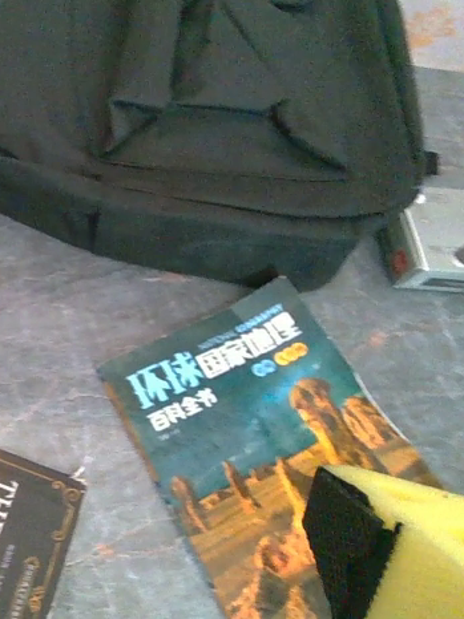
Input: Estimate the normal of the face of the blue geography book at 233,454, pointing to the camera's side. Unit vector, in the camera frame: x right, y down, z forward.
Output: (0.28, -0.42, -0.86)
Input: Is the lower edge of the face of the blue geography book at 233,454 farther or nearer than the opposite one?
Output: nearer
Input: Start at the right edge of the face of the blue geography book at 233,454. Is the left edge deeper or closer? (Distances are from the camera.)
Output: closer
